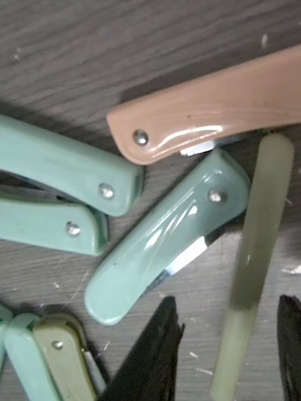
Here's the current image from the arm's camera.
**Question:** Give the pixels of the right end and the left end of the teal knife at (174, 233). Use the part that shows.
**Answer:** (244, 171) and (88, 311)

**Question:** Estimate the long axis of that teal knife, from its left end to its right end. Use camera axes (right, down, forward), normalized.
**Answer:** x=0.57, y=-0.55, z=-0.61

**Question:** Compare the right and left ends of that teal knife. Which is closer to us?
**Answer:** the right end

